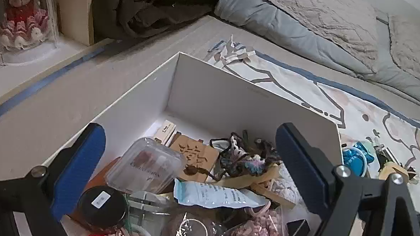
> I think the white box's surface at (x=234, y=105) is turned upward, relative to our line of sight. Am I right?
No
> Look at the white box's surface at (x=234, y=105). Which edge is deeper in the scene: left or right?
The left edge
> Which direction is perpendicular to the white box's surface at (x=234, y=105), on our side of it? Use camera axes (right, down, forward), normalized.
[-0.33, 0.56, -0.76]
